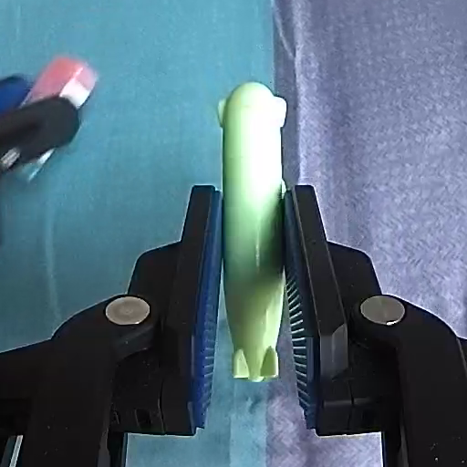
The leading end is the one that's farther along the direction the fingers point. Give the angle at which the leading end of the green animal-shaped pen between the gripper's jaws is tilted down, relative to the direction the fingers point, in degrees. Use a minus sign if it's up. -52
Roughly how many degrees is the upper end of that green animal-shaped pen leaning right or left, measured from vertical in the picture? Left by 1 deg.
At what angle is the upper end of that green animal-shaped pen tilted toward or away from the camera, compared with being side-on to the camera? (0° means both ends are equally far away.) Away from the camera by 6 deg.
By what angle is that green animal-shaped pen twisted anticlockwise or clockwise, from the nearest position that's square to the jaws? Anticlockwise by 1 deg.
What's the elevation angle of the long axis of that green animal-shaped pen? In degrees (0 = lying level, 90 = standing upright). 11 deg.
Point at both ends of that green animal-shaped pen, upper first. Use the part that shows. (250,83) and (254,380)
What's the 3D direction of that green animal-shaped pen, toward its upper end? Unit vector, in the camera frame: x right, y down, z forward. (-0.01, -1.00, 0.09)
